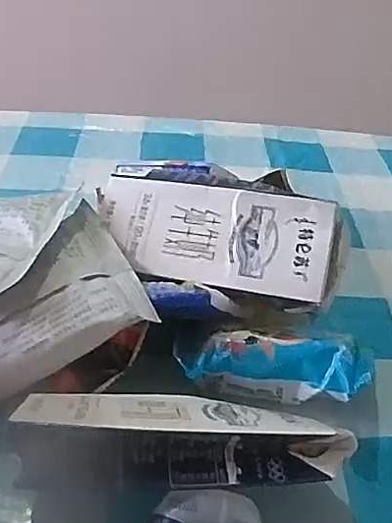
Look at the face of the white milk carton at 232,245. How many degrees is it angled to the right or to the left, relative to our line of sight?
10 deg left
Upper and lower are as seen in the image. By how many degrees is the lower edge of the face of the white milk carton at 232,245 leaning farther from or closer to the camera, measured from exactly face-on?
19 deg closer
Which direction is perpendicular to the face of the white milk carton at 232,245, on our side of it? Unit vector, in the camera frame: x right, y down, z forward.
(-0.22, -0.29, -0.93)
